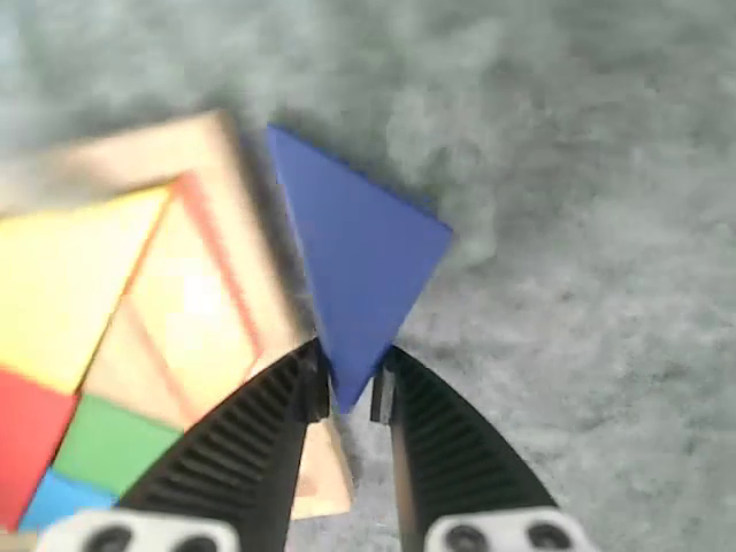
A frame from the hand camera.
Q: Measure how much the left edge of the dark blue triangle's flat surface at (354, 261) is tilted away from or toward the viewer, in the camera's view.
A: 9° away from the viewer
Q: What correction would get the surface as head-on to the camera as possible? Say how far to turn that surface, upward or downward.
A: turn it 14° upward
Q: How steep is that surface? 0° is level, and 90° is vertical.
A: 12°
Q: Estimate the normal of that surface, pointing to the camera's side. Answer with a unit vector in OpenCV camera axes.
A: x=-0.13, y=0.26, z=-0.96
